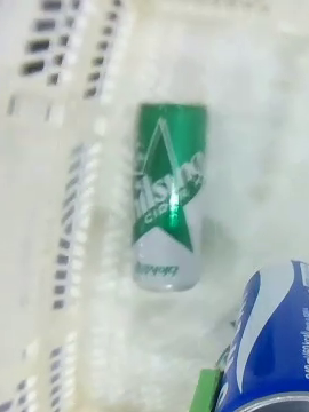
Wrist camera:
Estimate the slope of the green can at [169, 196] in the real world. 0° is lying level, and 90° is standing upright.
1 deg

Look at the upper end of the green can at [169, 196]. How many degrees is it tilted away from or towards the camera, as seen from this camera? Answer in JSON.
{"direction": "towards", "degrees": 3}

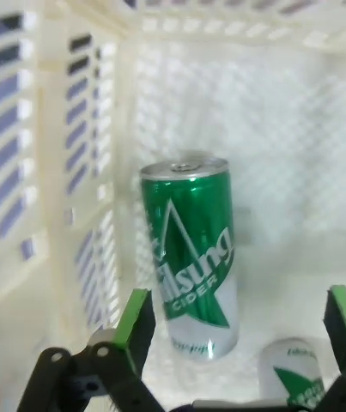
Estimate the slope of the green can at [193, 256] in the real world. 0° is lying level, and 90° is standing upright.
0 deg

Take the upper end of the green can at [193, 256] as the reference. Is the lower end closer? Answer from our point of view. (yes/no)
no

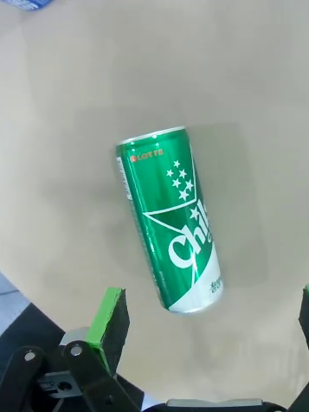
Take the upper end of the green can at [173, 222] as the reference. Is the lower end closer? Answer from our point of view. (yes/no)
no

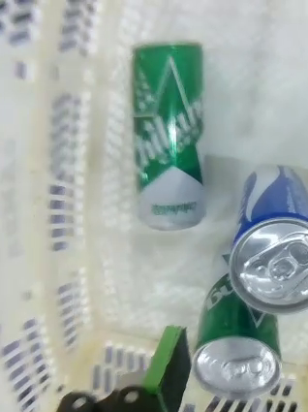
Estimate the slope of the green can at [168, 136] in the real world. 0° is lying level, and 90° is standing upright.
0 deg

